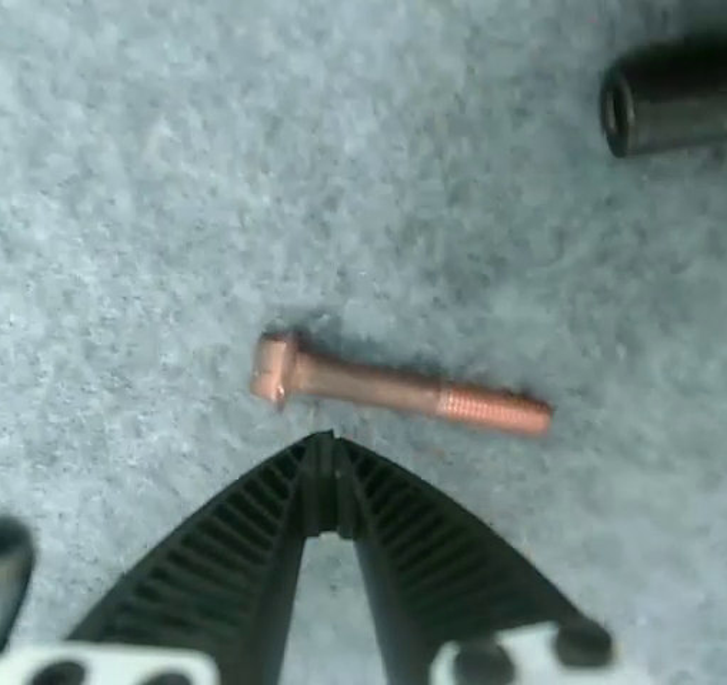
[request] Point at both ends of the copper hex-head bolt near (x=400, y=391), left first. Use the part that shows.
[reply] (x=253, y=365) and (x=551, y=418)
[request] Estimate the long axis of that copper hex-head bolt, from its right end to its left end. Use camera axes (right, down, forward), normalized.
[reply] (-0.98, -0.18, -0.12)
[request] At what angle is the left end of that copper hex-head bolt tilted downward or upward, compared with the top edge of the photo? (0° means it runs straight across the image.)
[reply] up by 10 degrees
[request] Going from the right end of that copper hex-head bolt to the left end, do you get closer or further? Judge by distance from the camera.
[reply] closer
